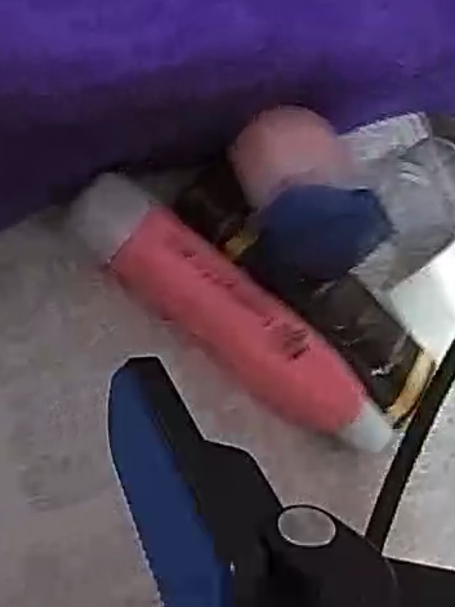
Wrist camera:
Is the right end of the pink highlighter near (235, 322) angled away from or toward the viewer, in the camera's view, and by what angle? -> 12 deg away from the viewer
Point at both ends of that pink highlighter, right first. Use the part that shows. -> (385, 452) and (82, 194)
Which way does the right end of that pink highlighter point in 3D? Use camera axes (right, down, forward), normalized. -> [0.76, 0.63, 0.17]
